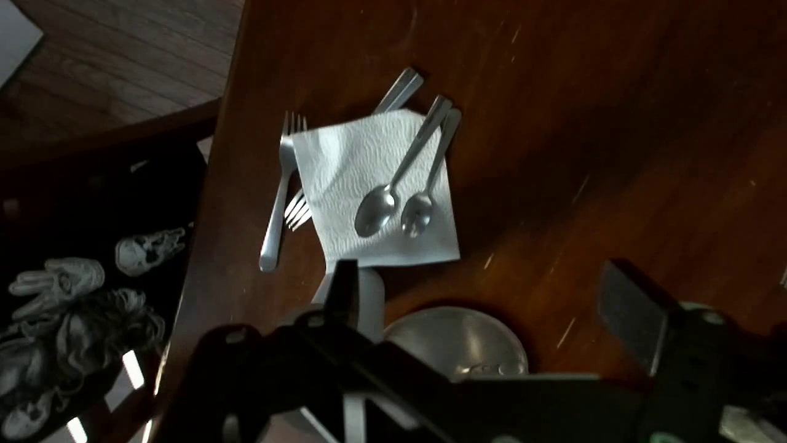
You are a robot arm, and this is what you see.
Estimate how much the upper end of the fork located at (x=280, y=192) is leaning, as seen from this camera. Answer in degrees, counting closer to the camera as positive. 26
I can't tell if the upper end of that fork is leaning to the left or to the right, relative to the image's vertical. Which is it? To the right.
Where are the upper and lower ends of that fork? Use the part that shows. (x=293, y=112) and (x=267, y=272)
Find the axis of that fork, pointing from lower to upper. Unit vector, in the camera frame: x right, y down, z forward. [0.26, -0.86, -0.44]
